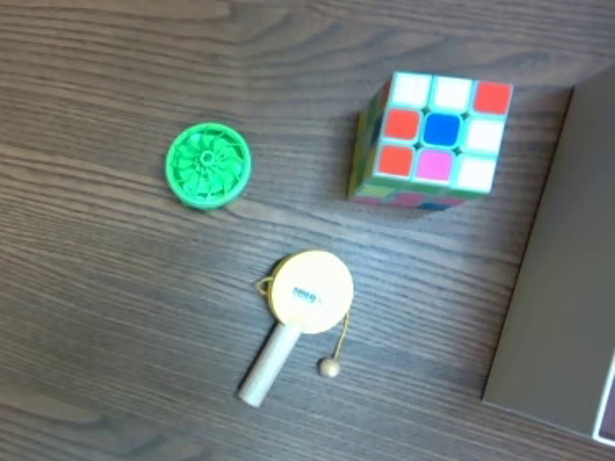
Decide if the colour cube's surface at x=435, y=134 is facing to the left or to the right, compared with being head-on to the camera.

Right

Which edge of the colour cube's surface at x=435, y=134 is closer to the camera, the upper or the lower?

Lower

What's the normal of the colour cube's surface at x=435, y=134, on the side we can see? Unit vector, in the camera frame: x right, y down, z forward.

[0.18, -0.14, -0.97]

